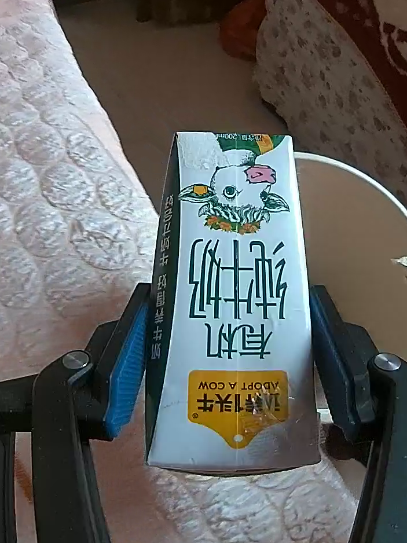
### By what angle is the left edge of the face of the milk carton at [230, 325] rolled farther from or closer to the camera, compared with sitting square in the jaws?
closer to the camera by 2 degrees

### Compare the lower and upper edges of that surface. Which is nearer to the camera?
the lower edge

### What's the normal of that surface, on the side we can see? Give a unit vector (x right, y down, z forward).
(-0.02, -0.36, -0.93)

